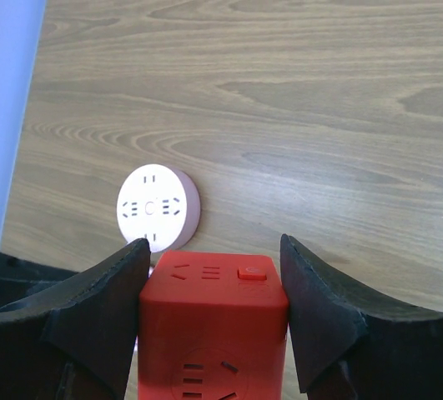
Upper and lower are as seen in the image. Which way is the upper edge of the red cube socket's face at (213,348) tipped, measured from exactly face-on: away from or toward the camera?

Toward the camera.

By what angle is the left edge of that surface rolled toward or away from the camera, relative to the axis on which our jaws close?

0 degrees.

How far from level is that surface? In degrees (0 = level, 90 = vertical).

28 degrees.

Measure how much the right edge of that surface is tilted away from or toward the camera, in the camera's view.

2 degrees toward the camera.

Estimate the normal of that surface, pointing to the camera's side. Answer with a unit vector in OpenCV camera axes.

[-0.02, 0.08, -1.00]

